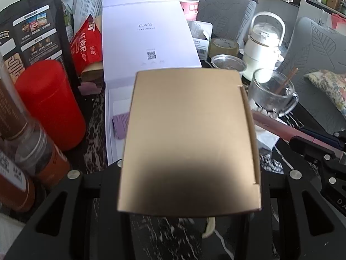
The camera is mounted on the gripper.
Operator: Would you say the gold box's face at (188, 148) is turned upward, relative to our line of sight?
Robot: yes
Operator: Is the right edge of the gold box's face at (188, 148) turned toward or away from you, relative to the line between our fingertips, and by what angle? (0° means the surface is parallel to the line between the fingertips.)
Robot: 2° toward
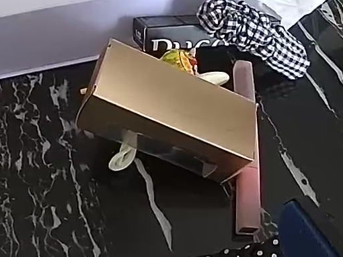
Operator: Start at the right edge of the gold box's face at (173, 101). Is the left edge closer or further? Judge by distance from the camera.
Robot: closer
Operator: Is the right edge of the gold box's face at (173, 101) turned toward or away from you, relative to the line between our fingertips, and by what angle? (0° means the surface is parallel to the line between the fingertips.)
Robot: 17° away
